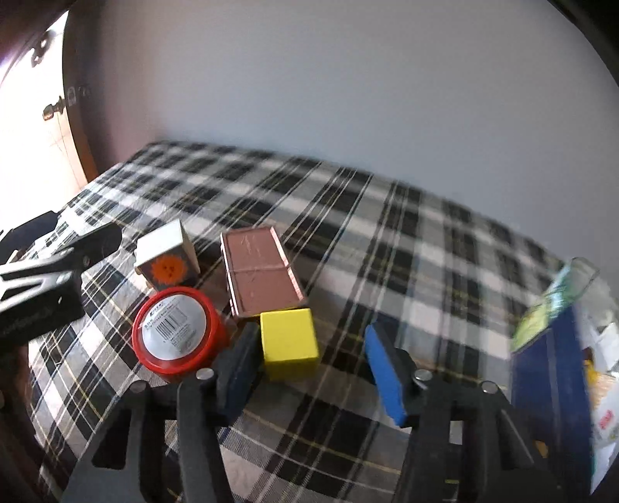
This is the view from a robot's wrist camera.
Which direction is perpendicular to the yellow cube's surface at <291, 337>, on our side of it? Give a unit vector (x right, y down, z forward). (0.09, -0.69, -0.72)
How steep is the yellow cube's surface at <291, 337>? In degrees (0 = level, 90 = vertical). 2 deg
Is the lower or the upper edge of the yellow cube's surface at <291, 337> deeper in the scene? upper
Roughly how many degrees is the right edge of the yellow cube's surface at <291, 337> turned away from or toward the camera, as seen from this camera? 1 deg away
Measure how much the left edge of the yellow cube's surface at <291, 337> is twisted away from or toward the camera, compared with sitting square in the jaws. 5 deg toward
